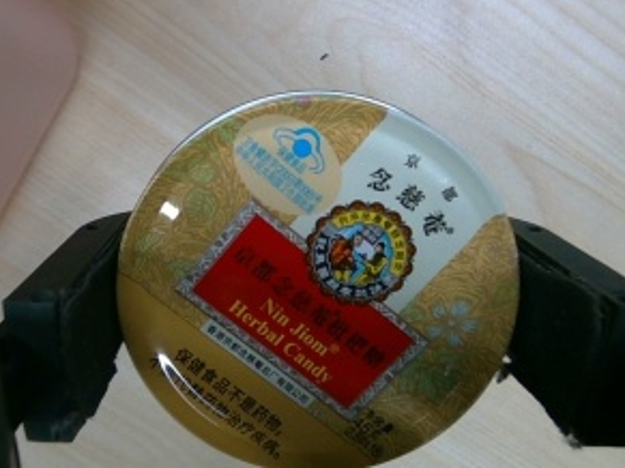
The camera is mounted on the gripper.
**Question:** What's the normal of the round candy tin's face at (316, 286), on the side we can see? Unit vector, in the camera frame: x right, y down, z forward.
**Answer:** [0.07, 0.23, -0.97]

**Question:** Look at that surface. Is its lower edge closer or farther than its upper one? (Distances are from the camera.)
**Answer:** farther

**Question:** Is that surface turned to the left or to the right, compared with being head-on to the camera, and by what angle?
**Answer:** to the right by 4°

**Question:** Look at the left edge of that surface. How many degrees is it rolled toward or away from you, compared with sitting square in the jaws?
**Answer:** away from me by 2°

